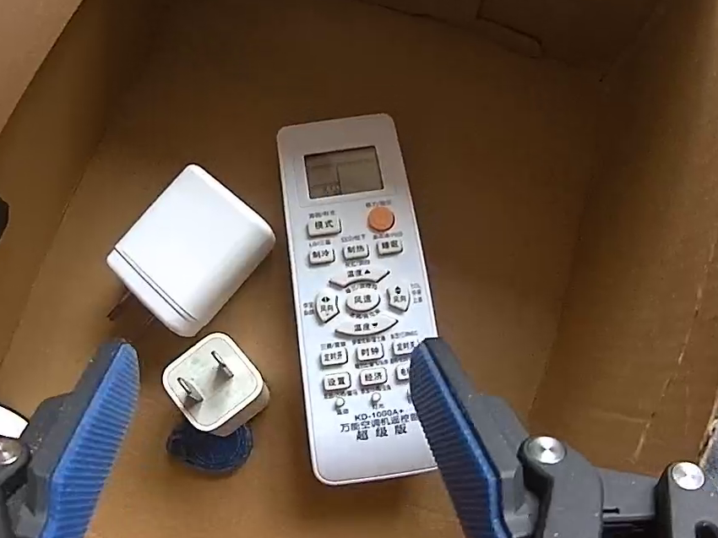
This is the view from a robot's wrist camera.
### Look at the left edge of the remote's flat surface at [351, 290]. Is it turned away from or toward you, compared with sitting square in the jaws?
away

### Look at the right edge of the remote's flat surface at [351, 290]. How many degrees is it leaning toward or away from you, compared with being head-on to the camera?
0 degrees

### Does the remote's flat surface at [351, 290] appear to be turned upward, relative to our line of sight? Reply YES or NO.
YES

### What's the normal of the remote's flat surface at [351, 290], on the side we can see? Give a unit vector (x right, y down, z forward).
x=0.01, y=-0.28, z=-0.96

